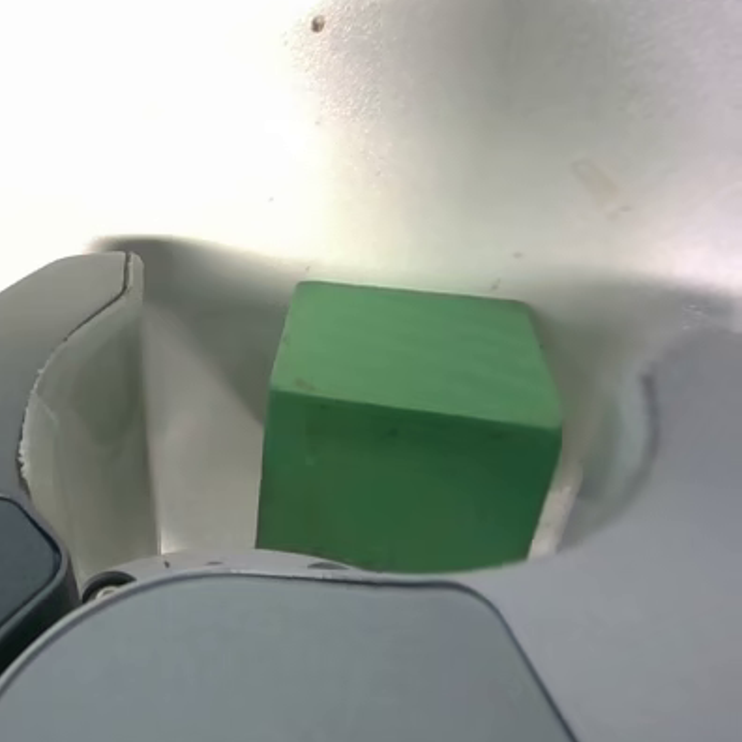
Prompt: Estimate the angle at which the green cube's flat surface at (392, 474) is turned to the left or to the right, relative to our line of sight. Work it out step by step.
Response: Normal (right, down, forward): (0.02, 0.45, -0.90)
Result: right by 2 deg

